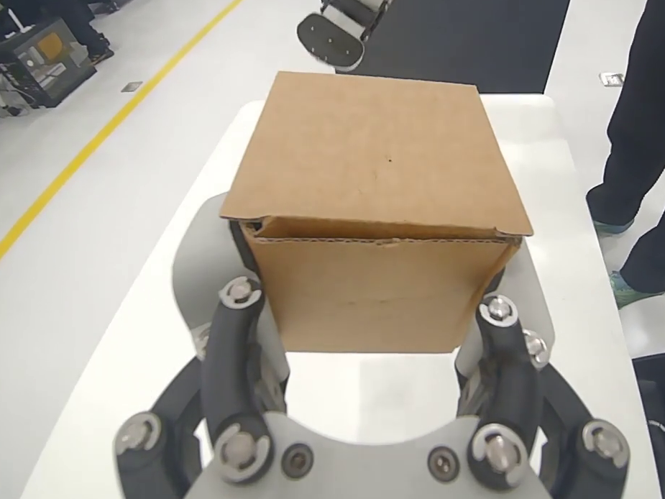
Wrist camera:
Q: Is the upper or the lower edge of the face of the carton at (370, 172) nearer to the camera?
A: lower
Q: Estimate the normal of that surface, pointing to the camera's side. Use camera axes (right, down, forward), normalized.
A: (-0.04, -0.59, -0.81)
